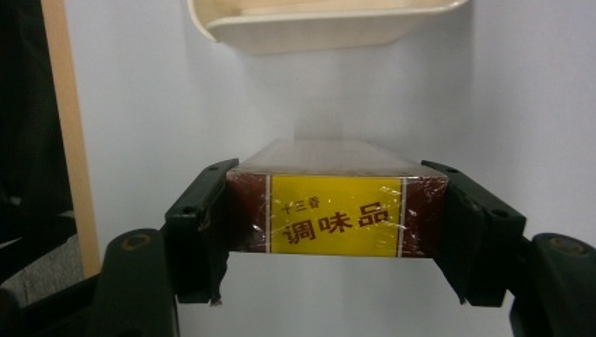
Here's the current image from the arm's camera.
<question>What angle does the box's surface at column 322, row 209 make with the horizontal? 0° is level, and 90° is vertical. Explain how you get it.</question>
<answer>Normal (right, down, forward): x=-0.03, y=0.18, z=-0.98
Up: x=-0.06, y=0.14, z=-0.99
Result: 3 degrees</answer>
